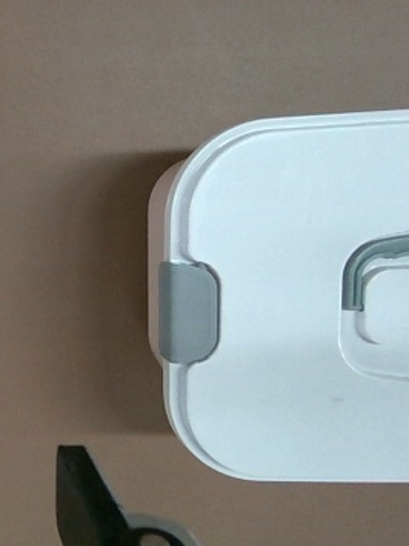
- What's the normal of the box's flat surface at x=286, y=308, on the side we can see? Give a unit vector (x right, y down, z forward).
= (0.36, 0.19, -0.91)
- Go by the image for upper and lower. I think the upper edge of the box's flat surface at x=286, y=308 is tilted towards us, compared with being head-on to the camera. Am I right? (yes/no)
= yes
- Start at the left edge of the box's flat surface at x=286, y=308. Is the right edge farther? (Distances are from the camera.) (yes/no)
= yes
